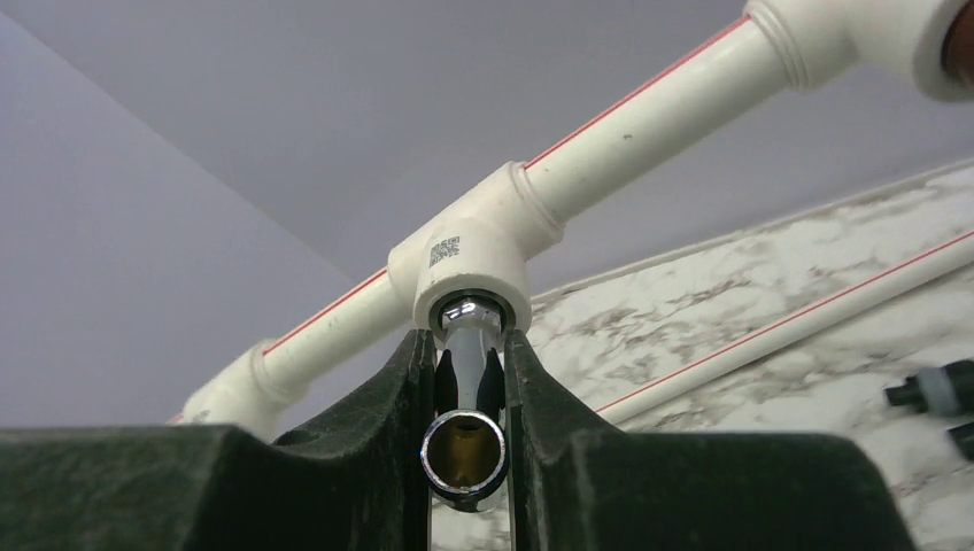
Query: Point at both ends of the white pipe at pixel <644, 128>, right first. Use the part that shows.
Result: <771, 42> and <539, 200>
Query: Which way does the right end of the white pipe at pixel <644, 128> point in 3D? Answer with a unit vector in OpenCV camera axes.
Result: [0.79, -0.51, -0.35]
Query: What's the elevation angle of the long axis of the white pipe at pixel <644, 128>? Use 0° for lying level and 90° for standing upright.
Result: 1°
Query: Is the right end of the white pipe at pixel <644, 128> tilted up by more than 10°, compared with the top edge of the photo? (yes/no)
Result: Yes
